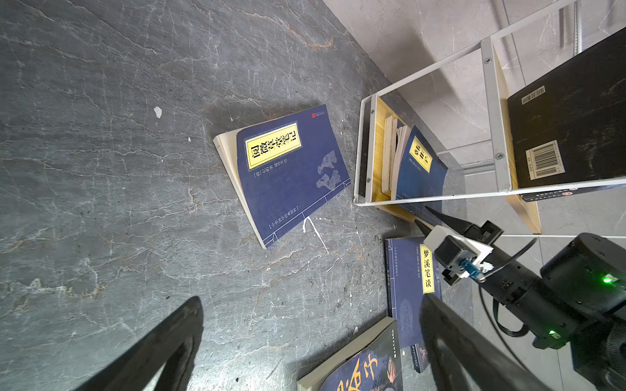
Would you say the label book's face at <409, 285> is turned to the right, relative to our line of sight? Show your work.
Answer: Normal (right, down, forward): x=0.43, y=-0.10, z=-0.90
Result: yes
